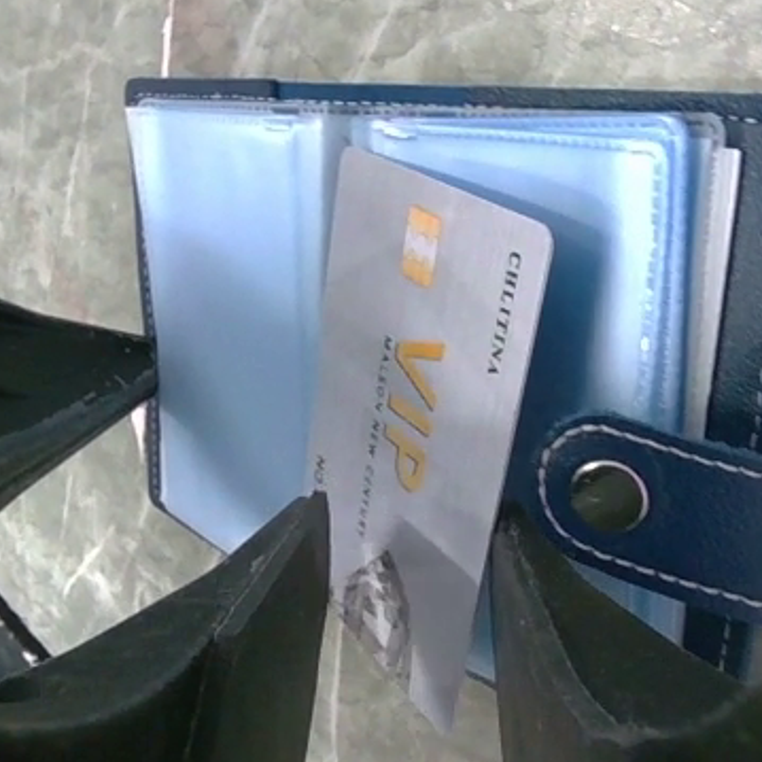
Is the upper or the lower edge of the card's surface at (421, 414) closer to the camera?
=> upper
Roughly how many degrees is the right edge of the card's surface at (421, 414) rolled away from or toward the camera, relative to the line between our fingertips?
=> 51 deg toward
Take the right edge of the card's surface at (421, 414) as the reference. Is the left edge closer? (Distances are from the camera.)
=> no
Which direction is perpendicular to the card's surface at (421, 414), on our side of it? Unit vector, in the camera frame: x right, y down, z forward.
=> [-0.82, 0.14, -0.56]
